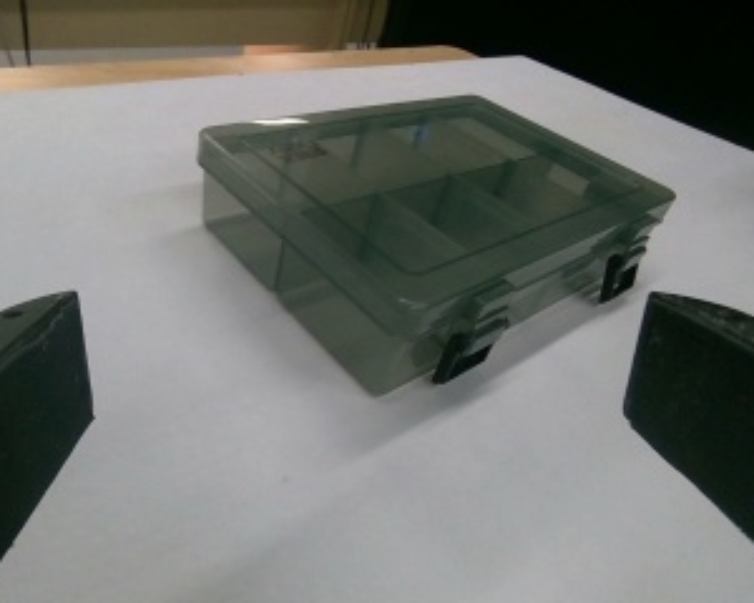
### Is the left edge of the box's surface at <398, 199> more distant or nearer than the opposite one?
Nearer.

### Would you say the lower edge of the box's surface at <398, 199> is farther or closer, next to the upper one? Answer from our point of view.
Closer.

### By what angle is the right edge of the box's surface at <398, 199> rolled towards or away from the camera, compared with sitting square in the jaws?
9° away.

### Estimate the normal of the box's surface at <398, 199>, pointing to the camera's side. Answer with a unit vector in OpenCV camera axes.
[0.25, -0.78, -0.58]

